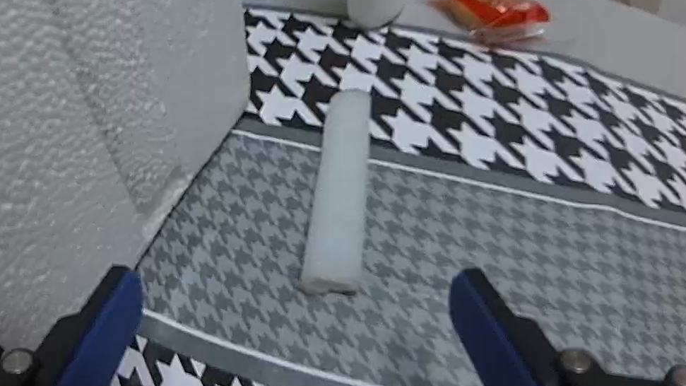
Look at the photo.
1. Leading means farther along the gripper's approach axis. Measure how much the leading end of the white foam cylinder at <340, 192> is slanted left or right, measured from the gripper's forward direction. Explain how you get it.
Ends: upper <348, 89>; lower <329, 295>
Axis, lower to upper (right, down, forward): (0.07, -0.79, 0.62)
Fingers: (-0.11, -0.34, 0.93)
Result: 9° right
